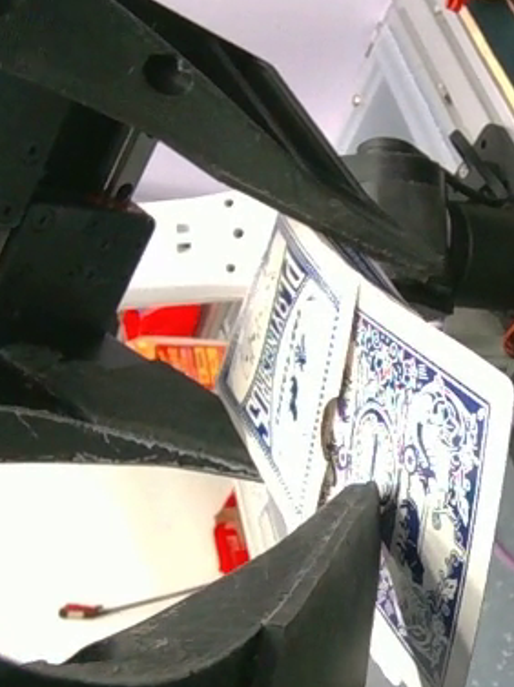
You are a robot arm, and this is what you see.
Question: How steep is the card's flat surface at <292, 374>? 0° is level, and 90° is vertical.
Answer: 4 degrees

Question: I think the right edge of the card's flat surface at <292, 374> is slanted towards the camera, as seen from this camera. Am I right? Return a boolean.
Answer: true

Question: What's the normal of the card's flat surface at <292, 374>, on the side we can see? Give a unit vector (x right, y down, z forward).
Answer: (-0.95, -0.08, -0.29)

